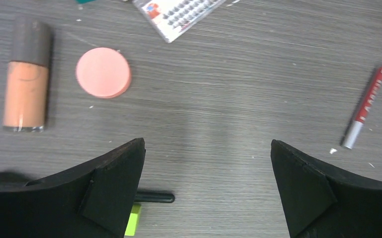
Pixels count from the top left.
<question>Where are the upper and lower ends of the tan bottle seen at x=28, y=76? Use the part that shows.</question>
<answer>x=33, y=18 and x=22, y=131</answer>
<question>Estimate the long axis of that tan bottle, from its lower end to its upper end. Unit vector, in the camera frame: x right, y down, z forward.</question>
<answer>x=0.07, y=-1.00, z=0.04</answer>
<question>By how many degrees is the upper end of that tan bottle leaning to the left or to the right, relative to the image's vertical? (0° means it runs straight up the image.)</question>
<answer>to the right by 6°</answer>
